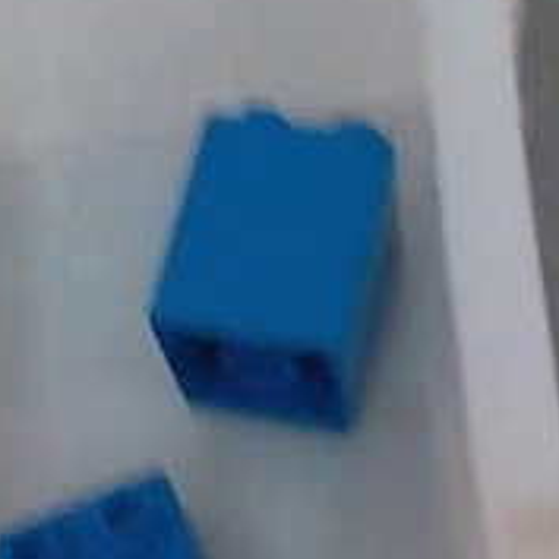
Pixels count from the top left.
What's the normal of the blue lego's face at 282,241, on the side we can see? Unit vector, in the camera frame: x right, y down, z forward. x=-0.13, y=-0.49, z=-0.86
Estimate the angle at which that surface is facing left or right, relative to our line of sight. 8 degrees left
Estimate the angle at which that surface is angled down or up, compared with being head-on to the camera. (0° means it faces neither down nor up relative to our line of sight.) 31 degrees up
